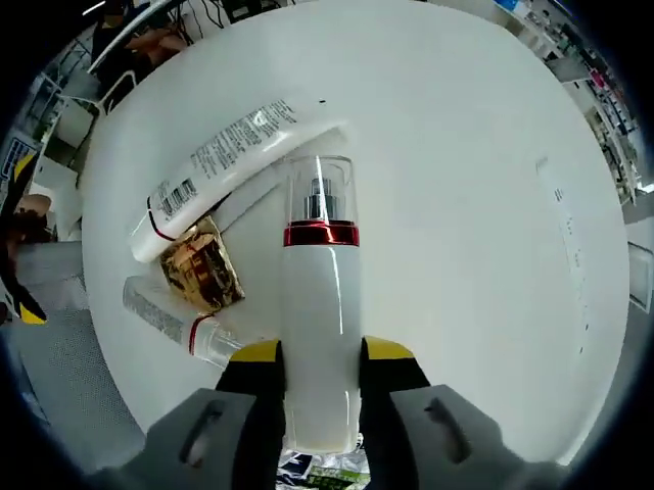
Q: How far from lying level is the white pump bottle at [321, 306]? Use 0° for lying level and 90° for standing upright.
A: 5 degrees.
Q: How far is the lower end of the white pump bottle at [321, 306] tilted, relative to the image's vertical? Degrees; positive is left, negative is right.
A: 1
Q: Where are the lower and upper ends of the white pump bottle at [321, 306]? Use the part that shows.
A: [320, 453] and [323, 155]
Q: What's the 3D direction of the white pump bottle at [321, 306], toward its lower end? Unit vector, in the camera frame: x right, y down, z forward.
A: x=-0.01, y=0.98, z=-0.21
